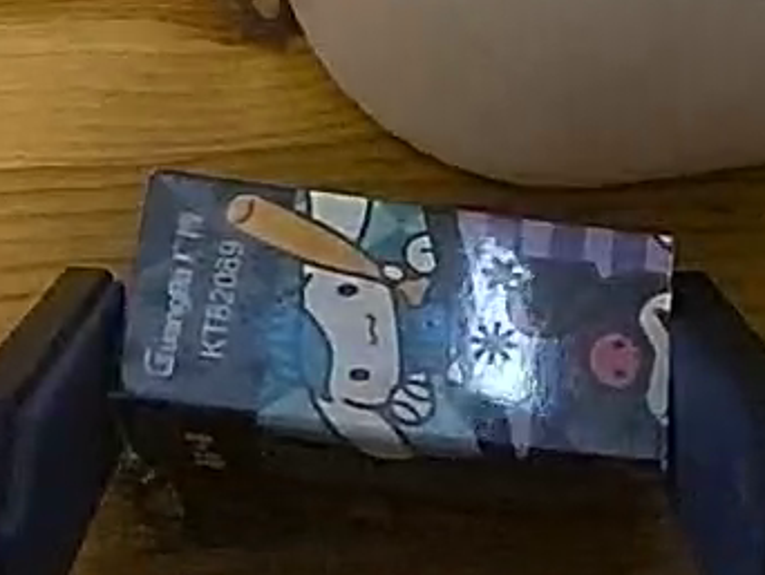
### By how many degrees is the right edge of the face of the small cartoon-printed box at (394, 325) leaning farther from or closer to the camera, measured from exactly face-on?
Farther from the camera by 3°.

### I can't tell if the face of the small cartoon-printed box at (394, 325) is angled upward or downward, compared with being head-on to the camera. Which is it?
Upward.

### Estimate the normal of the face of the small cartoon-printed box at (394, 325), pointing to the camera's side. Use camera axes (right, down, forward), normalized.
[0.05, -0.37, -0.93]

